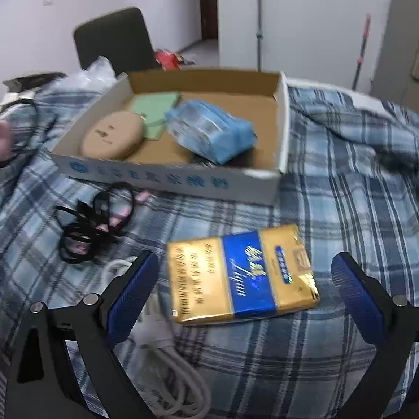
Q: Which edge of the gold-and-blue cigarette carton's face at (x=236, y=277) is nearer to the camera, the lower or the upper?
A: The lower edge
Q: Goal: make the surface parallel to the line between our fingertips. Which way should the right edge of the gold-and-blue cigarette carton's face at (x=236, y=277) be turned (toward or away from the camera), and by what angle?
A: Turn it toward the camera by 3 degrees
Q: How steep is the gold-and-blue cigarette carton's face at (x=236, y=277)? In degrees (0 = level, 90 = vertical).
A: 2 degrees
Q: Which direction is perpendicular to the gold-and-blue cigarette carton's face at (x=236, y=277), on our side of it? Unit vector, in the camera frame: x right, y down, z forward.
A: [-0.07, -0.57, -0.82]
